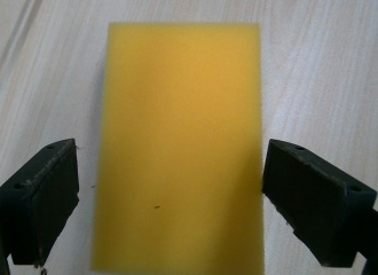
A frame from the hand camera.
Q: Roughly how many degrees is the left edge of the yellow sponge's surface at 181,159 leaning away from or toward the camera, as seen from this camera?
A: 5° toward the camera
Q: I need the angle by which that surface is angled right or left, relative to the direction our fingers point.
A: 3° left
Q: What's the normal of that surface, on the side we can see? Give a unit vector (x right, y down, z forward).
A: (0.11, -0.14, -0.98)
